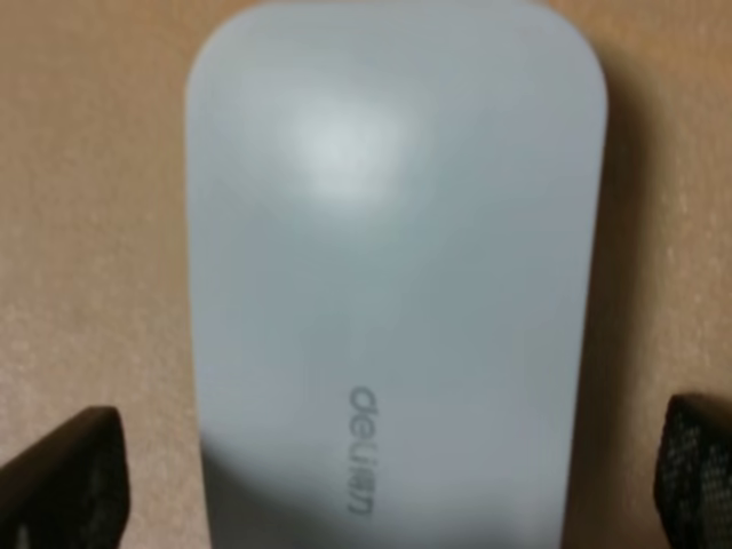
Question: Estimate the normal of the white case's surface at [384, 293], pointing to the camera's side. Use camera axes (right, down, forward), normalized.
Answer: (-0.22, 0.25, -0.94)

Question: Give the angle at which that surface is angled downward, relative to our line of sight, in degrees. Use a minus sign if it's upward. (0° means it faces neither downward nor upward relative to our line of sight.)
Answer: 16

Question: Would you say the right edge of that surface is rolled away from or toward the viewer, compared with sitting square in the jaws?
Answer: toward the viewer

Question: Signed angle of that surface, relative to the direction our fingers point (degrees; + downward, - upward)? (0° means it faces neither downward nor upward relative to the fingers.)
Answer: -7

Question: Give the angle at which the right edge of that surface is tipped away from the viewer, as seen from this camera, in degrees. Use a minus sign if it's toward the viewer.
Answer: -12

